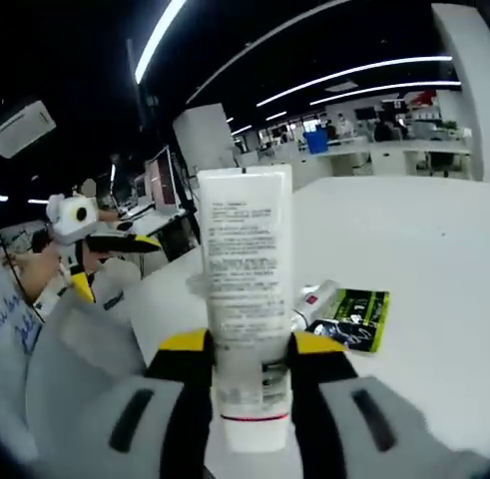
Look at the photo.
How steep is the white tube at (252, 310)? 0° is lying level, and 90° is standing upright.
62°
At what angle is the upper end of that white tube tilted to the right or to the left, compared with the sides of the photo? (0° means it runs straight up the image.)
2° to the left
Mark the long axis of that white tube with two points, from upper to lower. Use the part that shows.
(247, 165) and (258, 451)
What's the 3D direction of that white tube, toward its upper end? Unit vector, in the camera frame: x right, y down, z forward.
x=-0.03, y=-1.00, z=0.00
